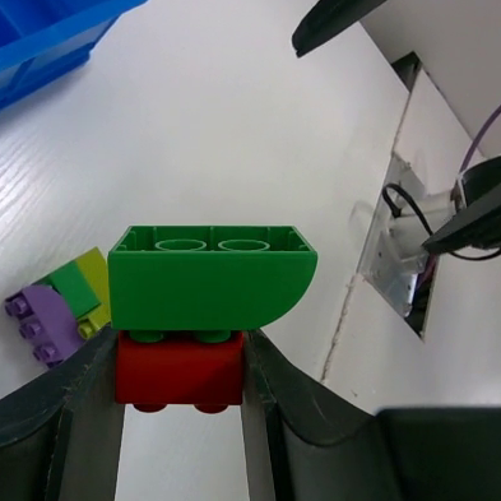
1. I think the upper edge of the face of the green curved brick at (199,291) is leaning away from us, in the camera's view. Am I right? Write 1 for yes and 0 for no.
0
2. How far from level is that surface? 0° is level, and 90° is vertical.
49°
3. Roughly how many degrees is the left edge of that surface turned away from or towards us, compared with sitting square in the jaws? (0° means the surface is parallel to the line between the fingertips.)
0°
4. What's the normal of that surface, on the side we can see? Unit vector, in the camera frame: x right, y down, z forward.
x=0.09, y=0.29, z=-0.95
